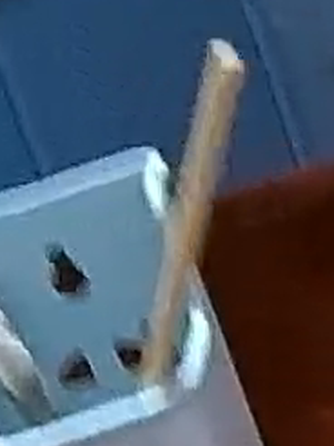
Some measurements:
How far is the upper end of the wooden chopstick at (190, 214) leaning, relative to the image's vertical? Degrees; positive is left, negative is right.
-13

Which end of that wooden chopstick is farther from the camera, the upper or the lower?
lower

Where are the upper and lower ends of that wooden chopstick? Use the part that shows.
(231, 42) and (150, 387)

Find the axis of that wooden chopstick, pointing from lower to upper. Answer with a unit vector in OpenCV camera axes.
[0.17, -0.79, -0.59]

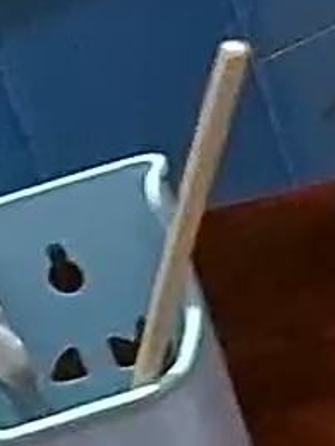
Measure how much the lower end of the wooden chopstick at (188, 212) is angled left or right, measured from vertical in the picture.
15° left

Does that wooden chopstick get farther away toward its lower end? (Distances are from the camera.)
yes

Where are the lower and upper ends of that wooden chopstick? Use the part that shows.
(142, 387) and (236, 39)

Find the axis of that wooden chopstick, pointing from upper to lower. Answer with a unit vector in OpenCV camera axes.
[-0.19, 0.79, 0.58]

